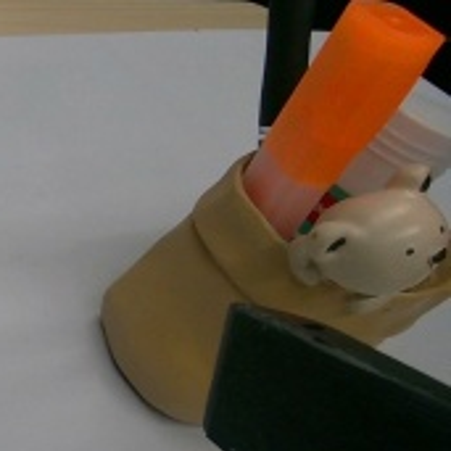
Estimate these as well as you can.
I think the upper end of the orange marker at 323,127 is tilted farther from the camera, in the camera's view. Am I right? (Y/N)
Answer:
N
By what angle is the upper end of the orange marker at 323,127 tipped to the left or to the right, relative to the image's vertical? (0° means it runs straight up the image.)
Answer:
right by 37 degrees
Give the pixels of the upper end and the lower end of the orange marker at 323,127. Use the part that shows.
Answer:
413,9 and 253,223
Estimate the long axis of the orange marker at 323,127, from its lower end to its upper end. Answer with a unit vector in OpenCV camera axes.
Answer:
x=0.44, y=-0.75, z=-0.49
